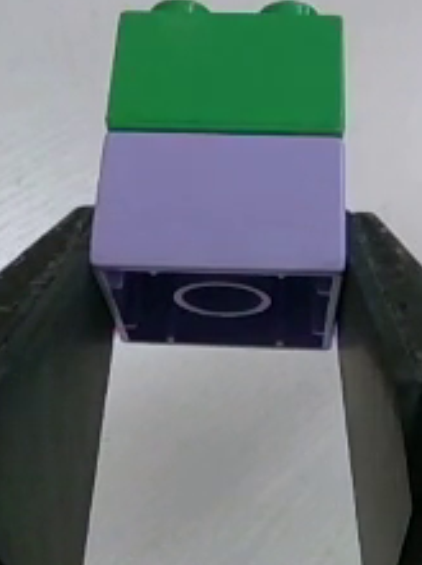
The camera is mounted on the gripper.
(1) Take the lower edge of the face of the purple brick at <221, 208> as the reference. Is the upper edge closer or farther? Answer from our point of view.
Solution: Farther.
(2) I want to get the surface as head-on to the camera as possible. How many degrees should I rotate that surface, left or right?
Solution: Turn it 3° right.
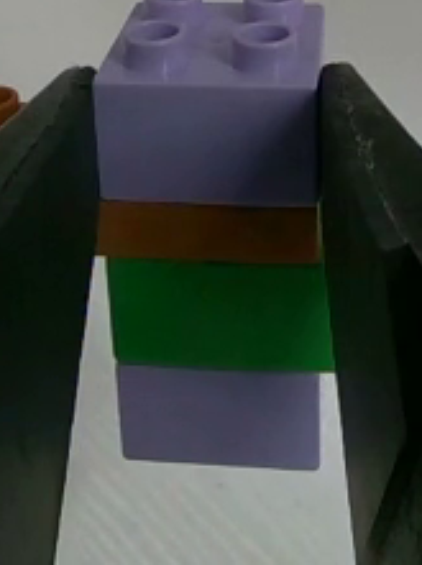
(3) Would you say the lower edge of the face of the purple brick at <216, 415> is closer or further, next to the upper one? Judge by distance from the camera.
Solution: Further.
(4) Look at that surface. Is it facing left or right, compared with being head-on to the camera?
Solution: Left.
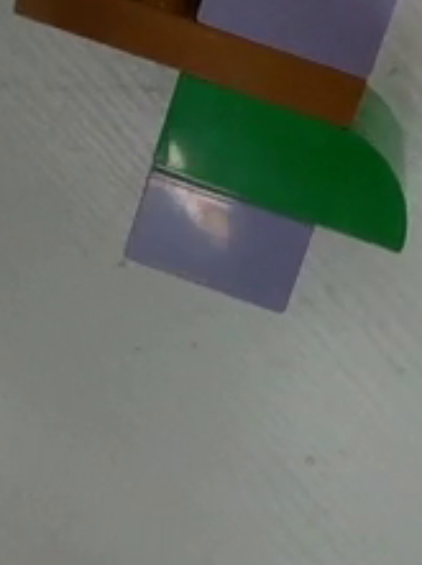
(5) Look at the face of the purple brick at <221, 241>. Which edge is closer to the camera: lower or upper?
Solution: Upper.
